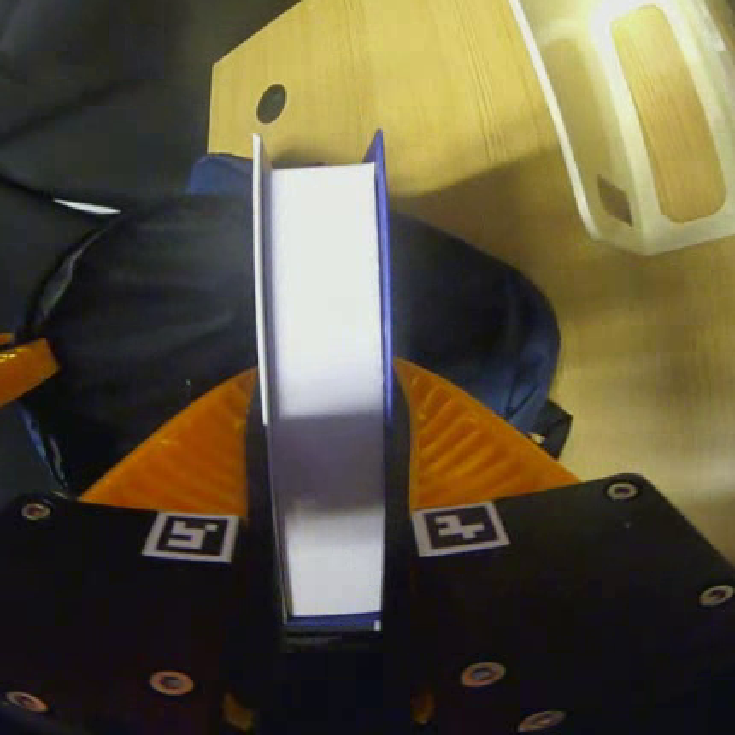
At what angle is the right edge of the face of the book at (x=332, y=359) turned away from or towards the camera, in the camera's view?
1 degree away from the camera.
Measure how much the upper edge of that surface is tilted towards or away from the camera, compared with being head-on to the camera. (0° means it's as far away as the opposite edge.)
6 degrees towards the camera.
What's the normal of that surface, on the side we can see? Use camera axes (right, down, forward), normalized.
x=0.07, y=0.13, z=-0.99
